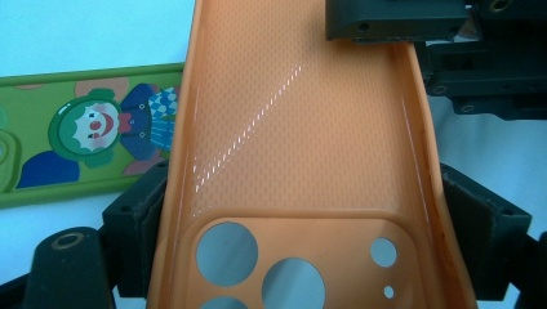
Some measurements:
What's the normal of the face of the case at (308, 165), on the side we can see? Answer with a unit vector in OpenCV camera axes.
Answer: x=0.04, y=-0.38, z=-0.92
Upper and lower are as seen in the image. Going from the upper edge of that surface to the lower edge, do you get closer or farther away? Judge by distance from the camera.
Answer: closer
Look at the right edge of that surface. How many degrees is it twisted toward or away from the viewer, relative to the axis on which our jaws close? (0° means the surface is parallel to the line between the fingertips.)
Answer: away from the viewer by 2 degrees
